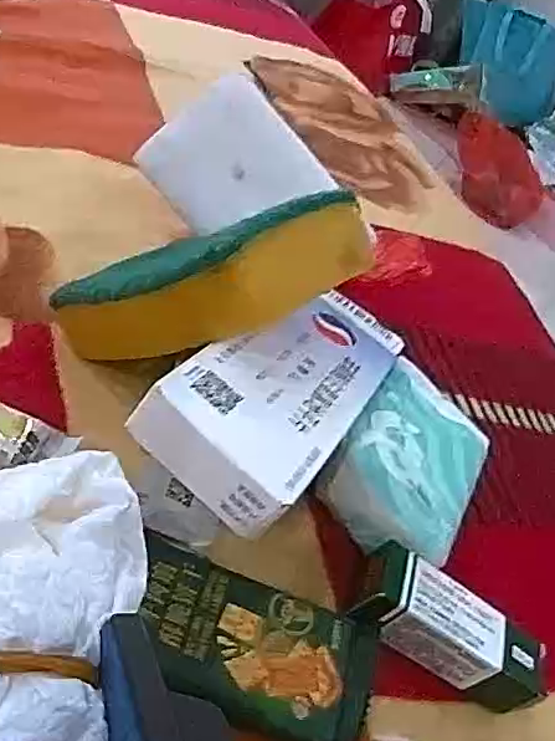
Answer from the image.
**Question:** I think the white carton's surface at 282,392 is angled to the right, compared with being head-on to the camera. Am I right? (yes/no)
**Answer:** yes

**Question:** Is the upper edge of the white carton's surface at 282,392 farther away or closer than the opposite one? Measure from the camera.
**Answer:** farther away

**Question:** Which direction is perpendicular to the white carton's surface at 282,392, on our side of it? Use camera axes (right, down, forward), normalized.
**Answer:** x=0.53, y=-0.68, z=-0.50

